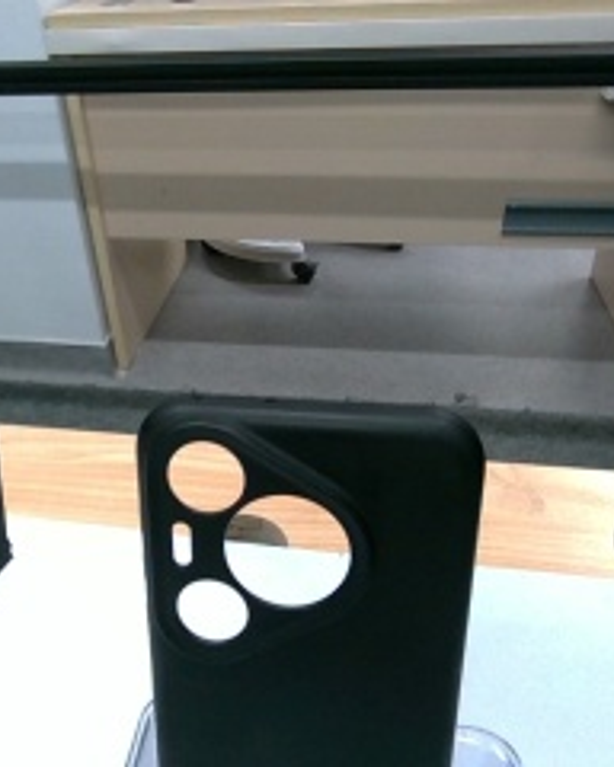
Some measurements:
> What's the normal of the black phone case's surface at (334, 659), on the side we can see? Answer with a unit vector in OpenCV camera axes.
(-0.06, 0.30, -0.95)
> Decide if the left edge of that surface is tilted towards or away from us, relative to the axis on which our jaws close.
away
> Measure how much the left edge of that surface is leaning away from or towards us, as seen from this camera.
3 degrees away
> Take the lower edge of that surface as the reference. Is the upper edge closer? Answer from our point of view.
yes
